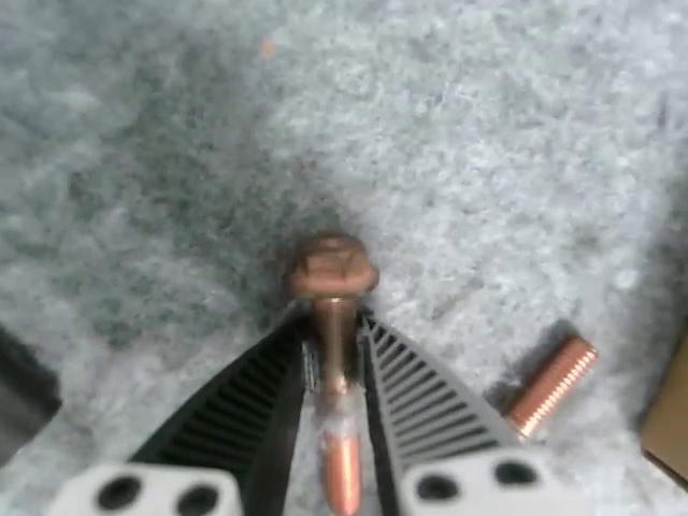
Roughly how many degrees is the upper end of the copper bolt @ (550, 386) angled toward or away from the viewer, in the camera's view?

6 deg away from the viewer

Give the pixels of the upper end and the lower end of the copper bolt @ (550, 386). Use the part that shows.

(587, 342) and (513, 429)

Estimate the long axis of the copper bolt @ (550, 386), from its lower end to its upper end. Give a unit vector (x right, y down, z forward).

[0.66, -0.75, 0.03]

